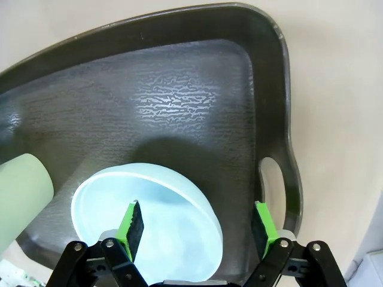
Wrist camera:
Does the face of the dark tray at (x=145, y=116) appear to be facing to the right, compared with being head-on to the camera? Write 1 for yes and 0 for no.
0

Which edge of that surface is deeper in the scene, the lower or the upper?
lower

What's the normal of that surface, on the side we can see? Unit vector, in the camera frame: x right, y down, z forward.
x=-0.17, y=0.34, z=-0.92

